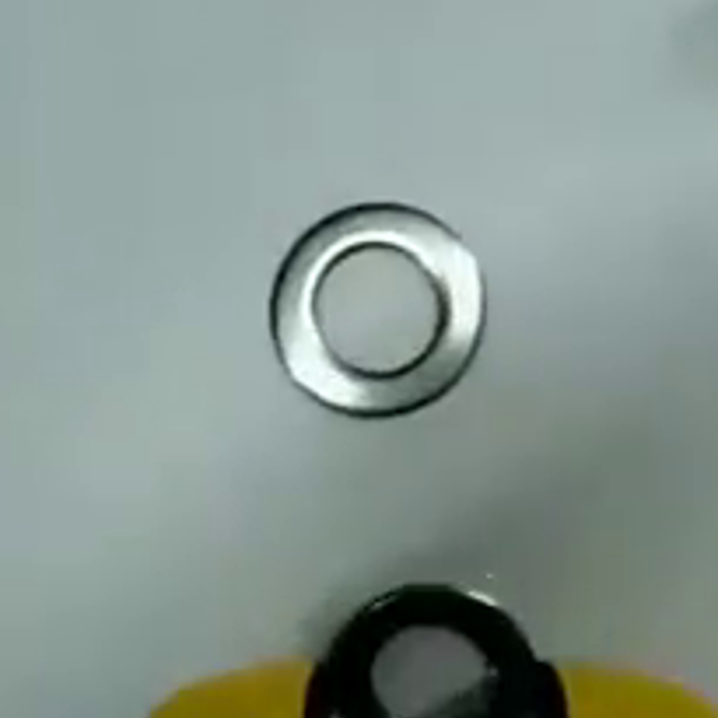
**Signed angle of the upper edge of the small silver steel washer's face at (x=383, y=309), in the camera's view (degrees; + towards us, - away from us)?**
-6

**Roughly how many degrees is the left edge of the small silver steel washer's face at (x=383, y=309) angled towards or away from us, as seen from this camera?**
Away from us by 4 degrees.

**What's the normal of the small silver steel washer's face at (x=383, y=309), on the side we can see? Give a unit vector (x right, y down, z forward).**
(-0.11, -0.04, -0.99)

